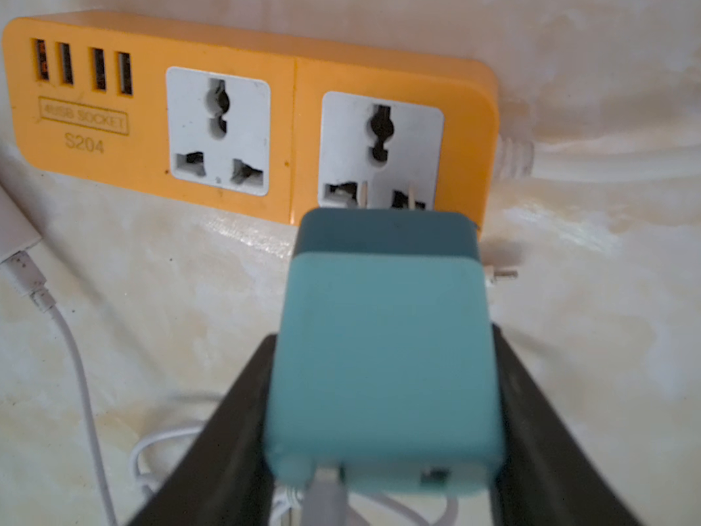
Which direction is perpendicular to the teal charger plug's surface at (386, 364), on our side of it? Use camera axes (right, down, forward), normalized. (0.01, -0.39, -0.92)
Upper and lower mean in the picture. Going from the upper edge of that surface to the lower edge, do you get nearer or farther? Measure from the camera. nearer
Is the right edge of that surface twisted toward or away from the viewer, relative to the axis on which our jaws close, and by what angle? away from the viewer by 4°
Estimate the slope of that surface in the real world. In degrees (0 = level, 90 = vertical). 57°
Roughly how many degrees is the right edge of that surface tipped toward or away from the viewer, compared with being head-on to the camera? away from the viewer by 5°
